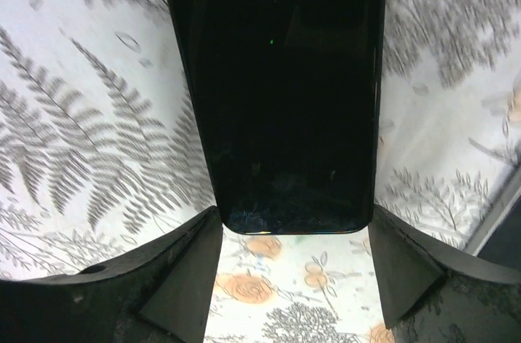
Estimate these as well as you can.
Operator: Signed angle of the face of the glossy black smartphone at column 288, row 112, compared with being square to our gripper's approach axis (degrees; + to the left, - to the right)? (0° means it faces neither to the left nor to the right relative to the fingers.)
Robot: 3
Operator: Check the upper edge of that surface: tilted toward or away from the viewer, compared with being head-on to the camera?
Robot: Toward
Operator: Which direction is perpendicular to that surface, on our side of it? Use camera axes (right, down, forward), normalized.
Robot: (-0.15, 0.45, -0.88)
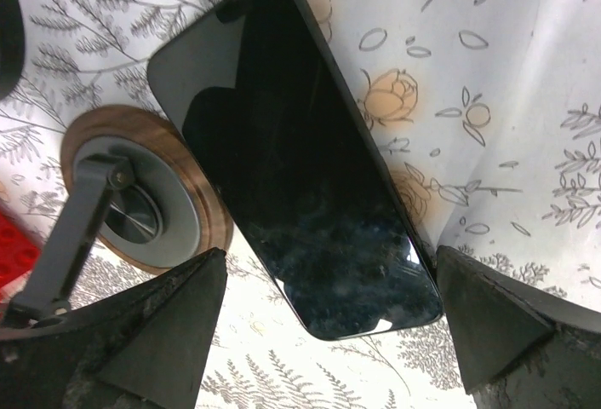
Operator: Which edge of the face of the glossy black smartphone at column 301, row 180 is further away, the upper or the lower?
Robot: Lower
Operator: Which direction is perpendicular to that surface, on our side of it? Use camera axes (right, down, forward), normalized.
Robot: (-0.35, 0.47, -0.81)
